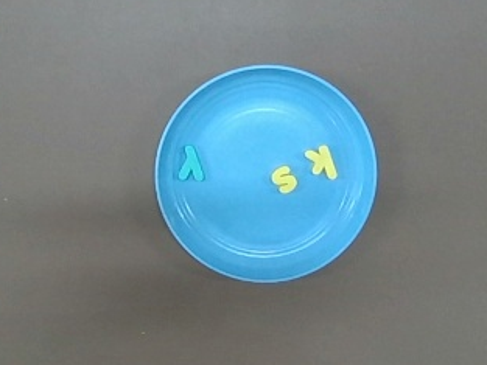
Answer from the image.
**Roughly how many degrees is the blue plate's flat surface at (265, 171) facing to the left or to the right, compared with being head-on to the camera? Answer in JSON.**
{"direction": "right", "degrees": 5}

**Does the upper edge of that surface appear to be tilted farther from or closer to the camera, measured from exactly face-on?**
Closer.

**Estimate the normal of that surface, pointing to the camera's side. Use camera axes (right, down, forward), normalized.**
x=0.06, y=0.17, z=-0.98

